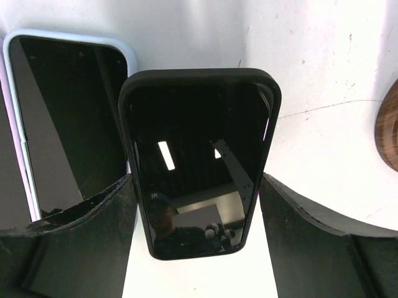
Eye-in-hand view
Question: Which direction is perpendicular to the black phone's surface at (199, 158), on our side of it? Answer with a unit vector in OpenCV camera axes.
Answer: (0.09, 0.57, -0.82)

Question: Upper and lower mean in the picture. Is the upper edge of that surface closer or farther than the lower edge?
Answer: Closer

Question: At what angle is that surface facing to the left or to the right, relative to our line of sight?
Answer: 6° right

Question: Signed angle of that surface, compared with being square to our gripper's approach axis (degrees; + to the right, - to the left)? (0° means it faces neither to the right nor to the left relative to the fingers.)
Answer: 6

